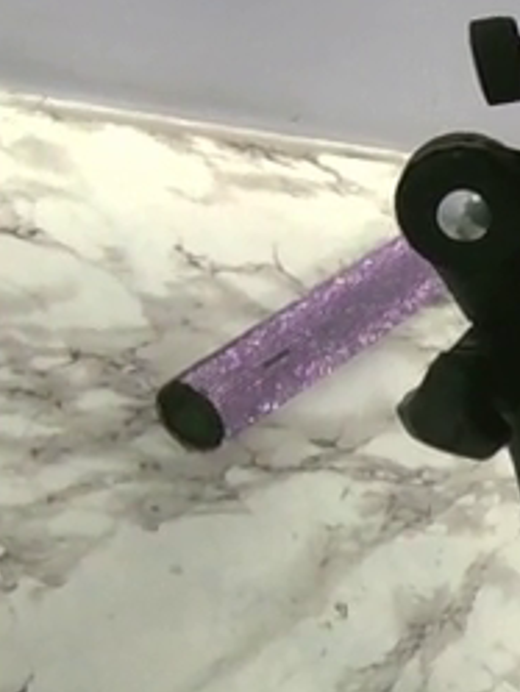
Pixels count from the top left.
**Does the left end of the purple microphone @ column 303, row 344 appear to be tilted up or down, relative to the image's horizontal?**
Down

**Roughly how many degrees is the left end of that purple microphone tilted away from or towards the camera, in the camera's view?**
45° towards

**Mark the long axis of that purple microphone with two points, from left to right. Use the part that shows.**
column 168, row 431 and column 428, row 263

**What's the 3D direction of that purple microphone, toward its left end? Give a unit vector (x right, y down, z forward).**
[-0.61, 0.42, -0.67]

